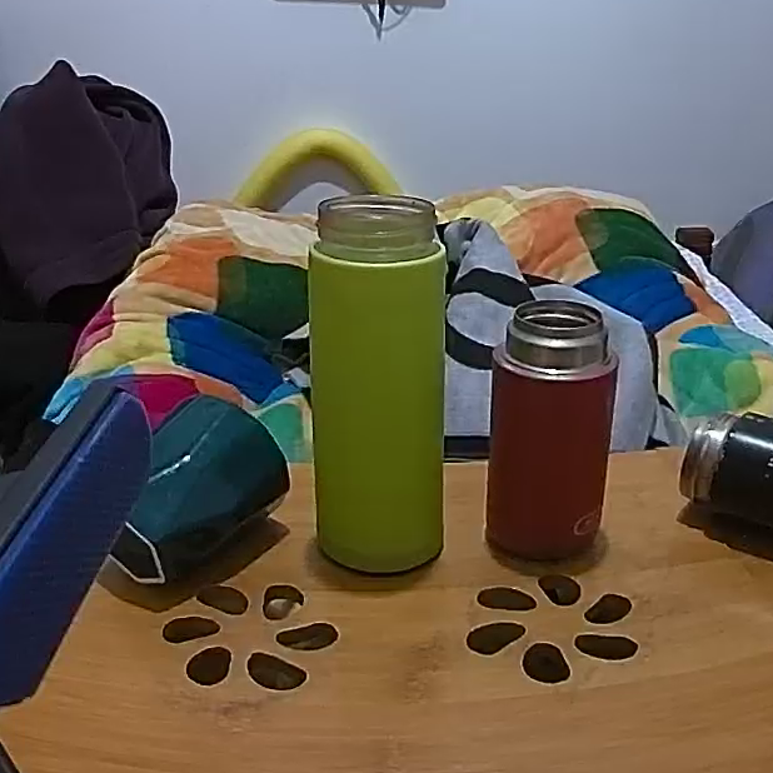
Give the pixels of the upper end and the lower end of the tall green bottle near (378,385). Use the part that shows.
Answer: (375,195) and (384,573)
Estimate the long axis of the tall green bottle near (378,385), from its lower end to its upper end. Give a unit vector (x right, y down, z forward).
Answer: x=-0.01, y=-0.91, z=-0.41
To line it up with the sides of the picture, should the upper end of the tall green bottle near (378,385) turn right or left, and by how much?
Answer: turn it 1° right
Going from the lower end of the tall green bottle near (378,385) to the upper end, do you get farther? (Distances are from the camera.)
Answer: no
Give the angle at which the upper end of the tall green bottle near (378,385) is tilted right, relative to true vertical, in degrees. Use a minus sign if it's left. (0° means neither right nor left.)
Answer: -1
